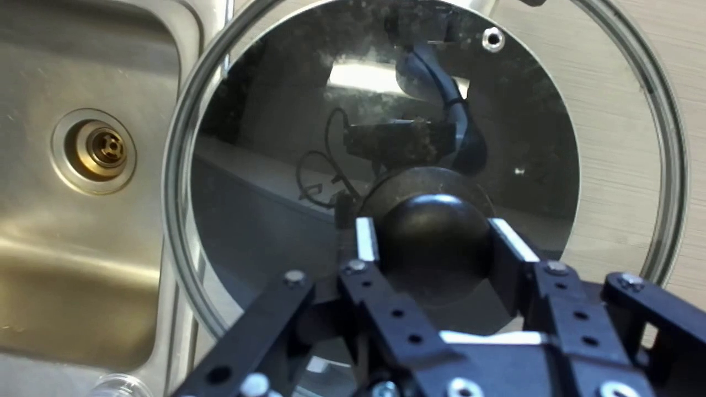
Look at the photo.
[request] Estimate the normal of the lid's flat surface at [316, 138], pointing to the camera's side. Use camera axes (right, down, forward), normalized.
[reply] (-0.06, 0.22, -0.97)
